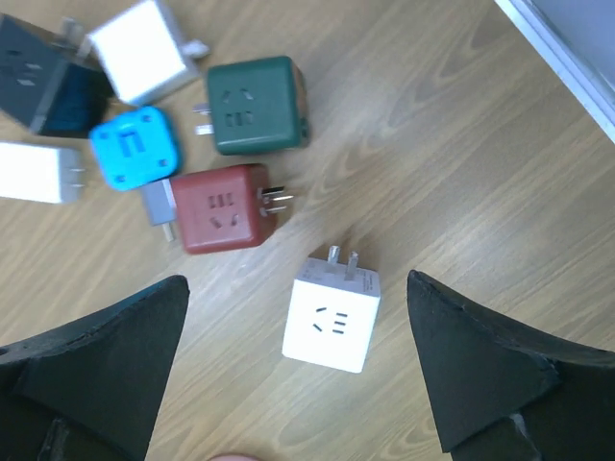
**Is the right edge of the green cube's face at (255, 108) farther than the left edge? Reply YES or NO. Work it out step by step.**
Normal (right, down, forward): x=-0.13, y=0.18, z=-0.97
Result: NO

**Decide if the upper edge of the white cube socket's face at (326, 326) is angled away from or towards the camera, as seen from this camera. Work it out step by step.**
Normal (right, down, forward): x=-0.16, y=0.16, z=-0.97
Result: towards the camera

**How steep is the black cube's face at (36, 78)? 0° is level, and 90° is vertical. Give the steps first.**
Normal (right, down, forward): x=-0.09, y=0.21, z=-0.97
Up: x=-0.13, y=0.17, z=-0.98
Result: 3°

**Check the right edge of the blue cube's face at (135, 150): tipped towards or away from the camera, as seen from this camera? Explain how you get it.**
Normal (right, down, forward): x=-0.11, y=0.16, z=-0.98
Result: towards the camera

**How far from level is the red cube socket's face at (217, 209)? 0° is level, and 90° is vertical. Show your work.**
Normal (right, down, forward): x=-0.14, y=0.17, z=-0.98
Up: x=-0.13, y=0.17, z=-0.98
Result: 0°

